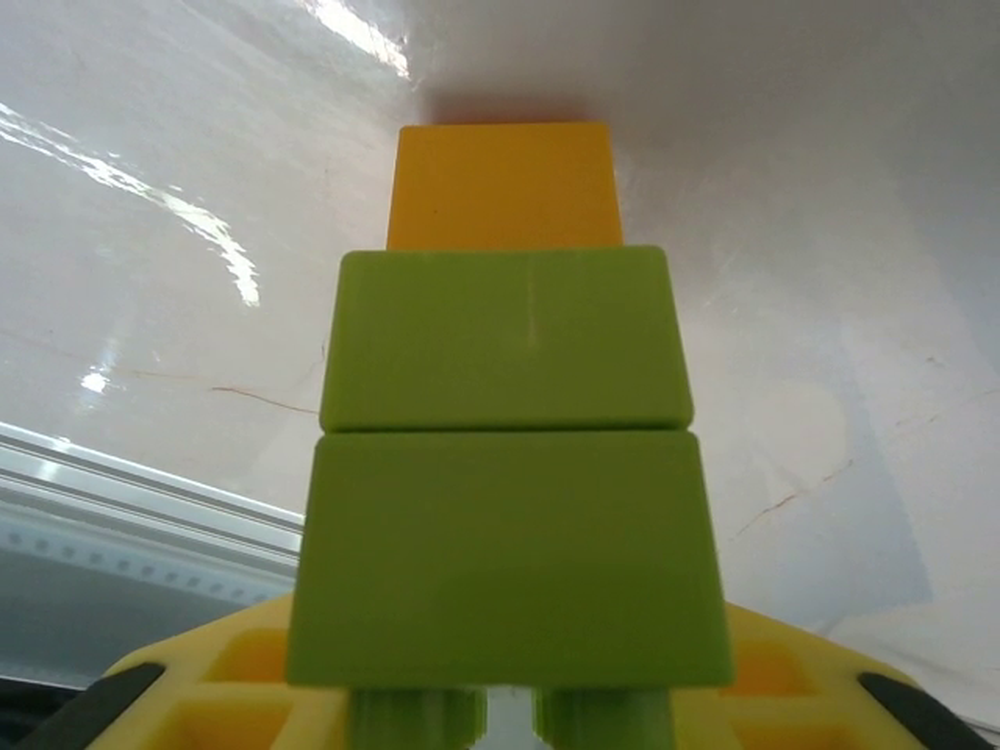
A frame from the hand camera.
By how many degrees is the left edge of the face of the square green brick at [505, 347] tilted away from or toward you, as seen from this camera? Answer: 1° away.
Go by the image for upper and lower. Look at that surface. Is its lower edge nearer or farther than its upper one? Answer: Nearer.
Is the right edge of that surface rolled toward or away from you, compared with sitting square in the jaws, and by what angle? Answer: 1° toward.
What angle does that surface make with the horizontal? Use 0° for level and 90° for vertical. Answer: 79°.
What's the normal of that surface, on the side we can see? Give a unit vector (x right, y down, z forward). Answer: x=-0.02, y=-0.44, z=-0.90
